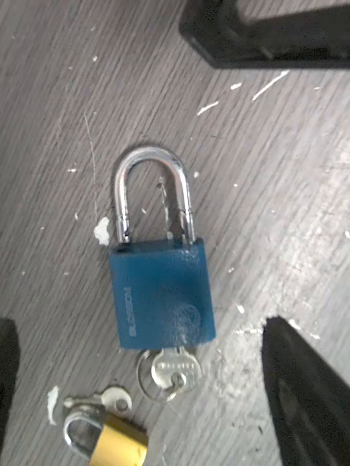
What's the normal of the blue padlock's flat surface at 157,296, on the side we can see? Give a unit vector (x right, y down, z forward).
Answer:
x=-0.02, y=0.25, z=-0.97
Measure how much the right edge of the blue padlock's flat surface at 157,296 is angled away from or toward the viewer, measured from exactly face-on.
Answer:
5 degrees toward.
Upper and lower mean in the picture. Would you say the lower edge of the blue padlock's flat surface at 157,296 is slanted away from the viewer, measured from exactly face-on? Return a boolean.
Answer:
True
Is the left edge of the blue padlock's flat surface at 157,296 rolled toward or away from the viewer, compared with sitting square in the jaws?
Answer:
Away.
